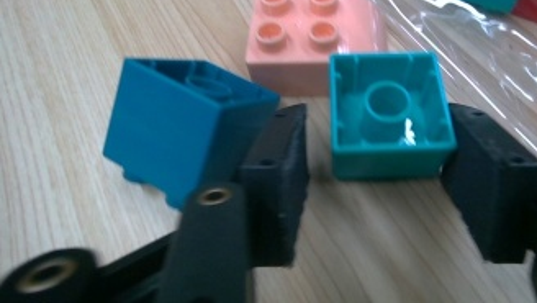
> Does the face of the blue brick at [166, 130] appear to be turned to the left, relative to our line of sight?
yes
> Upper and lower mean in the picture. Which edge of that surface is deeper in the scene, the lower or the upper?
the lower edge
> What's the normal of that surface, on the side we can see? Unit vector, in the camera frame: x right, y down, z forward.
[-0.47, 0.21, -0.86]
